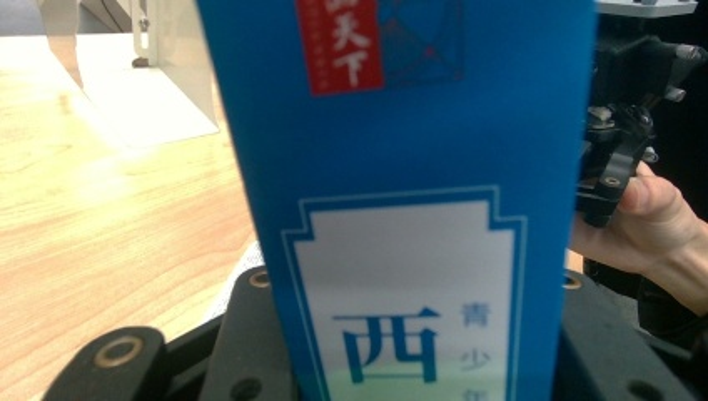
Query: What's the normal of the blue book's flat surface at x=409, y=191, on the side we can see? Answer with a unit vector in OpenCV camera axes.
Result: x=-0.09, y=0.42, z=-0.91
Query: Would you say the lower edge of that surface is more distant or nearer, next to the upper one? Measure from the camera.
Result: more distant
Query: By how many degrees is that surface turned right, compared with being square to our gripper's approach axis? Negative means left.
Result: -5
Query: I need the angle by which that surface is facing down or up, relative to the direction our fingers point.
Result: down by 6 degrees
